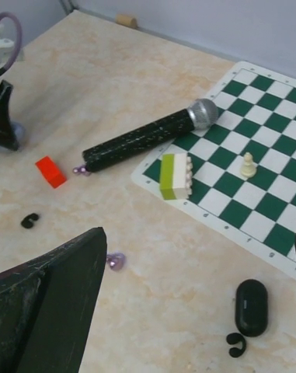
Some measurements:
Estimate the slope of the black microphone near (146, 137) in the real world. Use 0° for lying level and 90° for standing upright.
3°

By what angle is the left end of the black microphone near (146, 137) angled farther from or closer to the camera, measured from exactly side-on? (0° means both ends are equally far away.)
1° farther

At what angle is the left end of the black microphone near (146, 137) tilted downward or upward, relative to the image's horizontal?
23° down

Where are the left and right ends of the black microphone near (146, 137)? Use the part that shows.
(72, 168) and (216, 108)

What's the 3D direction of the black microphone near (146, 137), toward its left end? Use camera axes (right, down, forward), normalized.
x=-0.91, y=0.40, z=0.07

